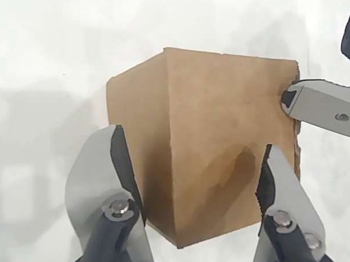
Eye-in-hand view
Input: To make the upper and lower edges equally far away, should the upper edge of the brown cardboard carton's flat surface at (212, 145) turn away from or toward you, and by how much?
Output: turn it away from me by 5 deg
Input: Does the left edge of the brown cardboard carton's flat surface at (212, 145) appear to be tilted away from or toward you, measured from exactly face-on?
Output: toward me
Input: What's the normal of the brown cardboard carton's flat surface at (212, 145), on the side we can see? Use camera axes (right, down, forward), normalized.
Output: (0.46, 0.02, -0.89)
